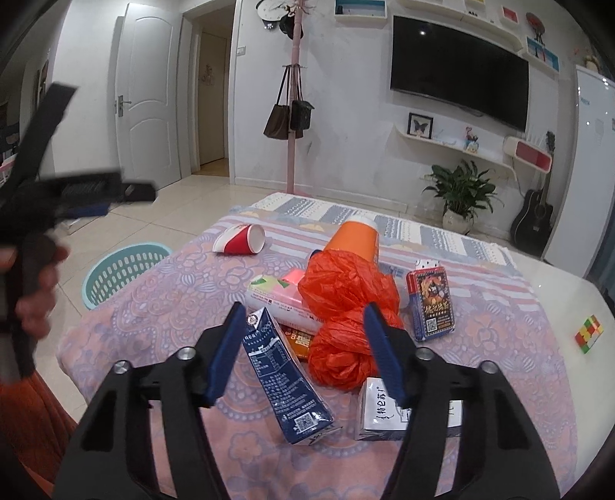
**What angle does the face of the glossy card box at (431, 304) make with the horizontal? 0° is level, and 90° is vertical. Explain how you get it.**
Normal (right, down, forward): (0.12, -0.31, -0.94)
Up: (0.06, -0.84, -0.53)
Result: 39°

